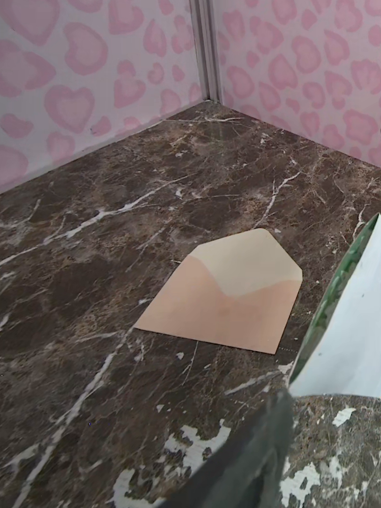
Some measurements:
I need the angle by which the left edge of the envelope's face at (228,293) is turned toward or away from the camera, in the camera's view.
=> 8° away
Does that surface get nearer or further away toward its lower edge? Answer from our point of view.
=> nearer
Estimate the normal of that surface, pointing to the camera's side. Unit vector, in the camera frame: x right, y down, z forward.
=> [-0.16, -0.67, -0.73]
